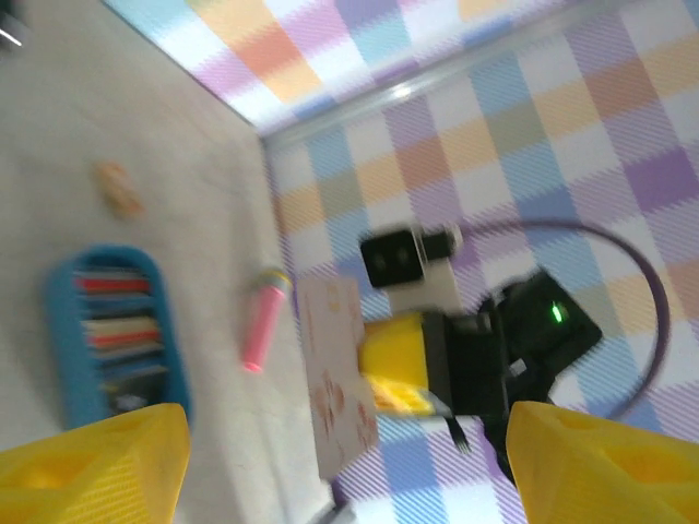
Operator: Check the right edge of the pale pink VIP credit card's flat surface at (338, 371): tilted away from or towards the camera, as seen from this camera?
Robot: Away.
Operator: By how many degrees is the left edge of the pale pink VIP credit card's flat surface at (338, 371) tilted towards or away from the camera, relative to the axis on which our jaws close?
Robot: Towards by 55 degrees.
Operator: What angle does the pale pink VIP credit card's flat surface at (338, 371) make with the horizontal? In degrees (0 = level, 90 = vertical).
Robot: 16 degrees.
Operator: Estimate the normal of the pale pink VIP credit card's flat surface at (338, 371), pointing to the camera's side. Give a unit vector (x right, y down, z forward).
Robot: x=0.83, y=-0.20, z=-0.52
